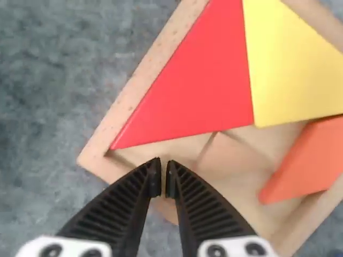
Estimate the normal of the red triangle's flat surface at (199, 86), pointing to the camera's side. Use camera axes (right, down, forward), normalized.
(0.05, 0.15, -0.99)
